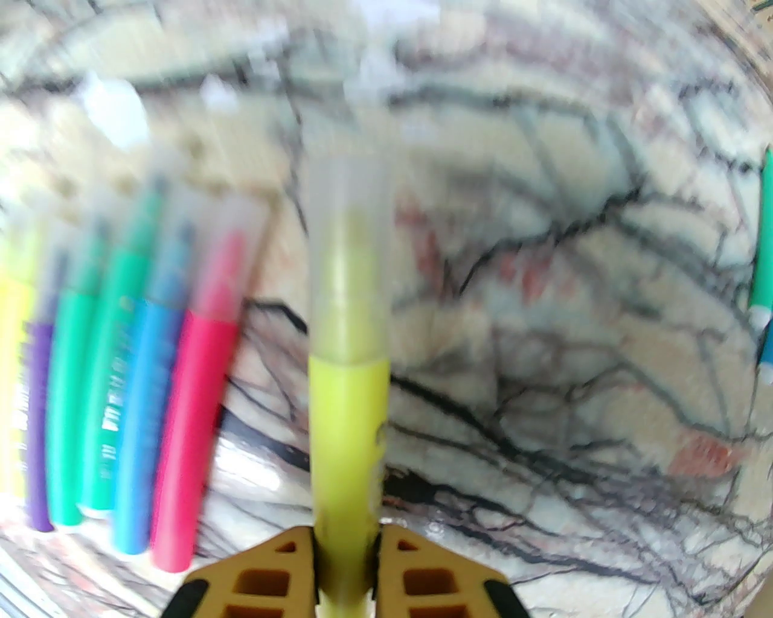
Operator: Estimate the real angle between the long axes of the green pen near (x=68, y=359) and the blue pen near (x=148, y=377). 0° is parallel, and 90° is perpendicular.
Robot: 1°
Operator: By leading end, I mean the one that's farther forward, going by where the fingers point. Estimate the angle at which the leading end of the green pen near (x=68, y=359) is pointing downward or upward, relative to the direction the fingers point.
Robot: 60° up
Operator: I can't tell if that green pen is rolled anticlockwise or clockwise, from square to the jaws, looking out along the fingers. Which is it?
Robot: Clockwise
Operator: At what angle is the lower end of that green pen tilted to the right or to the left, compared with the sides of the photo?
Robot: 7° left
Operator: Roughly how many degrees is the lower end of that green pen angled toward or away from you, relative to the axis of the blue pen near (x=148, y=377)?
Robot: 1° toward
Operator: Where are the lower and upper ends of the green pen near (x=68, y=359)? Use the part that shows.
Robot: (x=63, y=528) and (x=108, y=192)
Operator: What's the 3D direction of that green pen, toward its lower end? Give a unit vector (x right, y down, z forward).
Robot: (-0.22, 0.97, -0.08)
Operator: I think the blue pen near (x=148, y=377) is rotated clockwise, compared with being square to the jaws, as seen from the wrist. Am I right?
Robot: Yes
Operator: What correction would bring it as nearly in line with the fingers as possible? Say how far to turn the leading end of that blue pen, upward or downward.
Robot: Turn it 60° down
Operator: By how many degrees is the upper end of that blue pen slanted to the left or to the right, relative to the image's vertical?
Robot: 10° right
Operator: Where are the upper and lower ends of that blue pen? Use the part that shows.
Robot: (x=193, y=200) and (x=131, y=555)
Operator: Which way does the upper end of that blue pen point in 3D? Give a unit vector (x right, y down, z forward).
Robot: (0.24, -0.97, 0.07)
